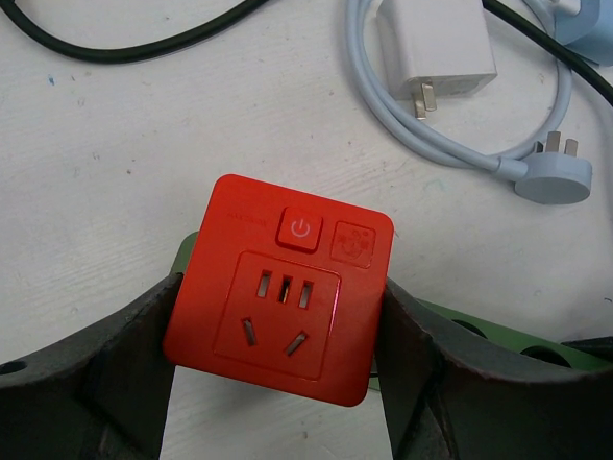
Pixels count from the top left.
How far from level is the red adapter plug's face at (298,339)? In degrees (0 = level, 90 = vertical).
9 degrees

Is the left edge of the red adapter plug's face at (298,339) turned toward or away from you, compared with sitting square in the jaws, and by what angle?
Toward me by 3 degrees

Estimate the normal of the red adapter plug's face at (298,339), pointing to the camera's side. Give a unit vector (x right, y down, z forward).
[0.07, -0.26, -0.96]

